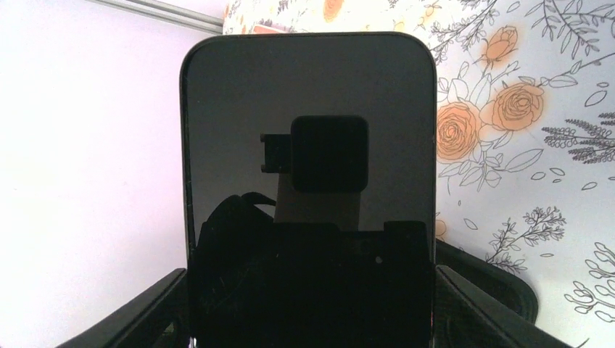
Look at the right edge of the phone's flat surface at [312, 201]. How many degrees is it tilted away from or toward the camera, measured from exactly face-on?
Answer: 0 degrees
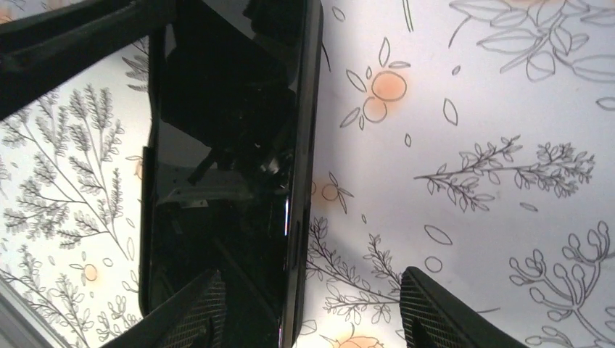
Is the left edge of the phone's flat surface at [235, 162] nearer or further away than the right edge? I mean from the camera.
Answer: further away
